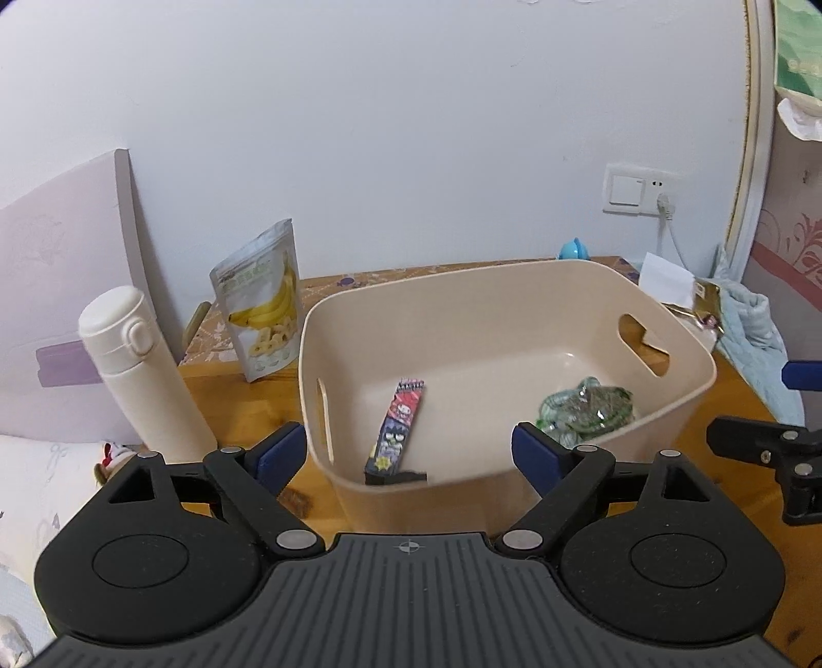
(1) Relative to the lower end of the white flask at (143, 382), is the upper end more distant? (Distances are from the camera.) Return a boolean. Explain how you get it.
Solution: Ends: upper (103, 294); lower (194, 465)
Axis, lower to upper (right, down, forward): (-0.01, -0.81, -0.59)
Result: False
